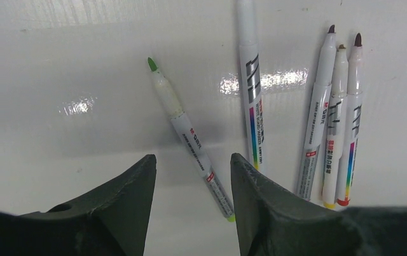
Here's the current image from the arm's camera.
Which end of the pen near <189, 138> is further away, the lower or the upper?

Lower

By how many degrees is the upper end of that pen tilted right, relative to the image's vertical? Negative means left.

-27

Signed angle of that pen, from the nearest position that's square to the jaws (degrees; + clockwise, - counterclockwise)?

-23

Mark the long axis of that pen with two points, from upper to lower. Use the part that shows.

<148, 58> and <233, 221>

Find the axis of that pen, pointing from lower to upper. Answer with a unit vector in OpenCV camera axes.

x=-0.38, y=-0.79, z=-0.48

